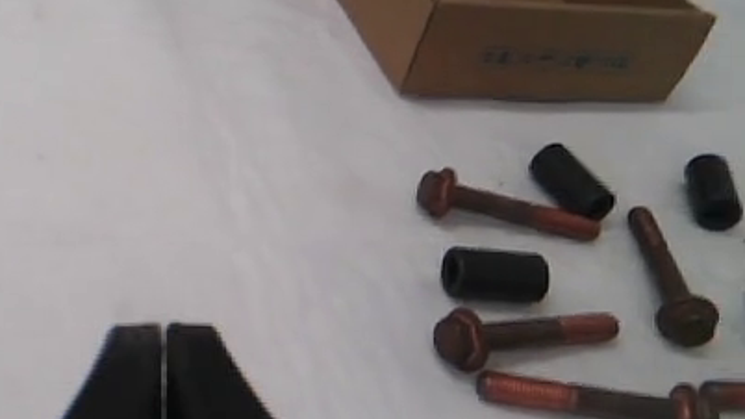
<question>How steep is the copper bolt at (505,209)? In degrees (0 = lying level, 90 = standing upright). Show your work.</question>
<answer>Ends: left (418,187); right (599,232)
Axis, right to left (right, down, forward): x=-0.91, y=-0.22, z=-0.34
Up: x=0.28, y=-0.71, z=-0.65
Result: 7 degrees</answer>
